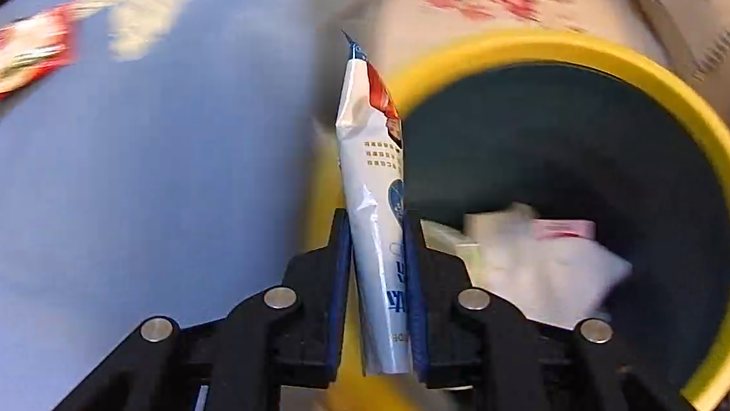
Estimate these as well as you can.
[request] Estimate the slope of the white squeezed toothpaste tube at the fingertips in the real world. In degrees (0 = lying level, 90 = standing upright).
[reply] 4 degrees
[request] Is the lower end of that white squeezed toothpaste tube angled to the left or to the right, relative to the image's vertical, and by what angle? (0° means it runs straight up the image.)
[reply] 5 degrees right
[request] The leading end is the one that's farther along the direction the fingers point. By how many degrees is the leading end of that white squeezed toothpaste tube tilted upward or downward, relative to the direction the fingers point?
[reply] 41 degrees up
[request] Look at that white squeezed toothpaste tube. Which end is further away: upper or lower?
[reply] upper
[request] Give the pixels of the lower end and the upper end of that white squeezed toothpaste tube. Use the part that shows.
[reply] (388, 376) and (362, 41)
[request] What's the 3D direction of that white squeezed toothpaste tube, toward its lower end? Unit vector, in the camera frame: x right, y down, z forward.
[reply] x=0.06, y=0.92, z=-0.38
